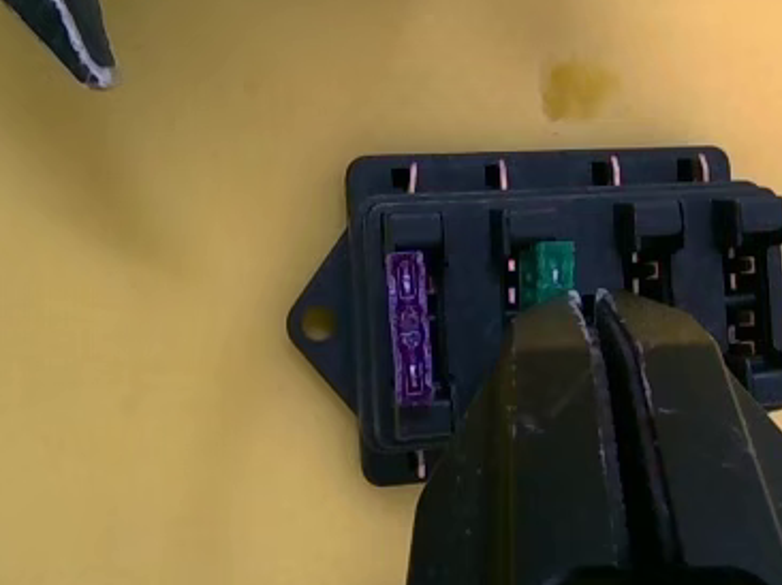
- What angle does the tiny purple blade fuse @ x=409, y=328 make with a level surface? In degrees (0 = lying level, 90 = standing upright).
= 0°
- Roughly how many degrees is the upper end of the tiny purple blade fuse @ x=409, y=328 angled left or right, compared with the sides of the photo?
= left by 6°
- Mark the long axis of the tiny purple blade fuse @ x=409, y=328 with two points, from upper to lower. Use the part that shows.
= x=402, y=252 and x=417, y=405
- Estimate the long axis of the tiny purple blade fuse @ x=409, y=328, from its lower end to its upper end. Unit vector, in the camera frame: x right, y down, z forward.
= [-0.10, -0.99, 0.01]
